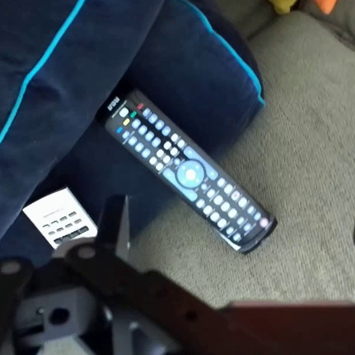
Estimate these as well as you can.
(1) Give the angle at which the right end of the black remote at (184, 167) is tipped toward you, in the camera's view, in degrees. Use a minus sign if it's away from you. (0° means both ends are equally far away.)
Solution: -13
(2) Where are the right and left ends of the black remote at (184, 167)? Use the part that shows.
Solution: (262, 241) and (108, 96)
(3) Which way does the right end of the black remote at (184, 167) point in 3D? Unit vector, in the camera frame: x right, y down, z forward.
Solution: x=0.71, y=0.67, z=0.22
